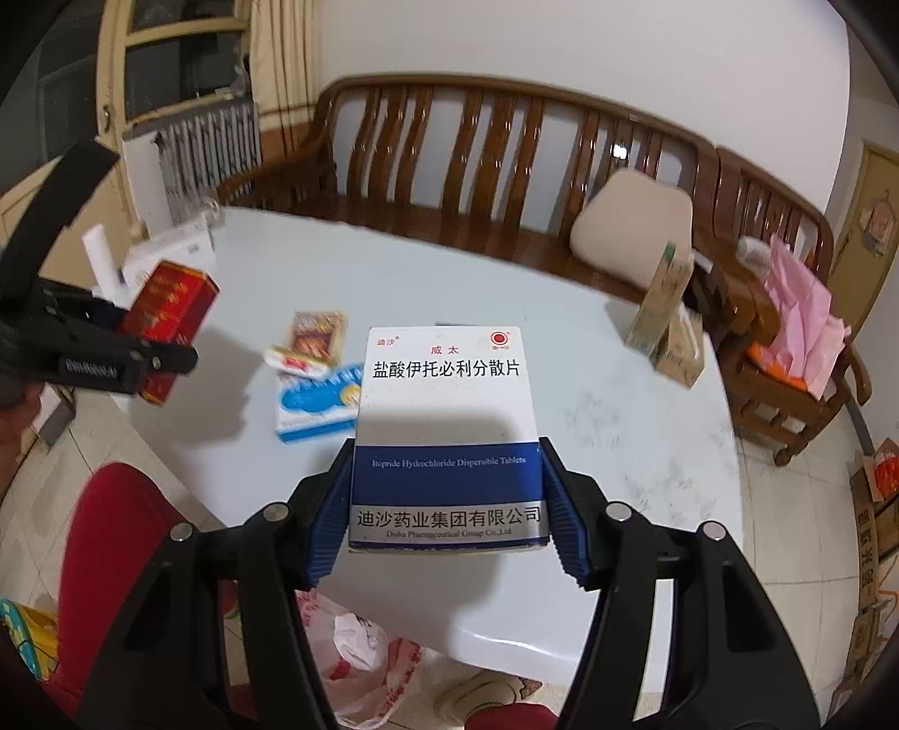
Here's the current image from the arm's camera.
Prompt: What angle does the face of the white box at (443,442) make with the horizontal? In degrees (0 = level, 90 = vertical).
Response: 12°

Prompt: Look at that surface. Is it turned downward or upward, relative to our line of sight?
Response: up

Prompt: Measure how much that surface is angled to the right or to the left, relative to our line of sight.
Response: 2° left

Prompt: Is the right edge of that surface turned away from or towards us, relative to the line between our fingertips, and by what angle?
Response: 1° towards

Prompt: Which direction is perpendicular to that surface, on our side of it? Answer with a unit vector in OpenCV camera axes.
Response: (-0.01, -0.56, -0.83)

